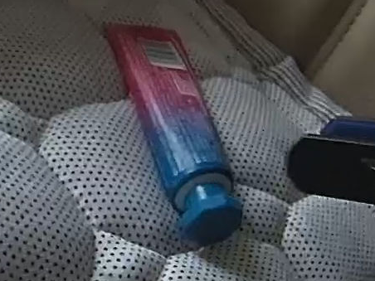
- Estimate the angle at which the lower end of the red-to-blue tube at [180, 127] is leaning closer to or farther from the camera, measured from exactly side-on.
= 45° closer
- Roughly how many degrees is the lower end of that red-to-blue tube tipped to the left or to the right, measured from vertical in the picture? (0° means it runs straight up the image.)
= 19° right
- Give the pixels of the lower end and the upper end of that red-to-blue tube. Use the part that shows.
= [218, 242] and [137, 13]
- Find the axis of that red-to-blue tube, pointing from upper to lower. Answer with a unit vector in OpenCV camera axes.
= [0.26, 0.70, -0.66]
